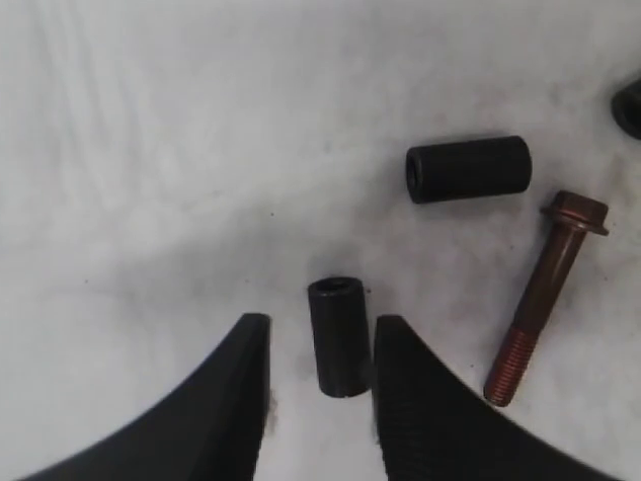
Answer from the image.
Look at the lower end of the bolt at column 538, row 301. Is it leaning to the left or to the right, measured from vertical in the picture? To the left
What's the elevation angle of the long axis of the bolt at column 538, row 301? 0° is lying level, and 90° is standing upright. 2°
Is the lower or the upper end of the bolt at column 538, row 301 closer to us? The upper end
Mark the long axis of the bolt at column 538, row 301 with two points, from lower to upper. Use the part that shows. column 494, row 405 and column 583, row 196
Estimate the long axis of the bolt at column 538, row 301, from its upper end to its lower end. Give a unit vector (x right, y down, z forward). x=-0.32, y=0.93, z=0.21
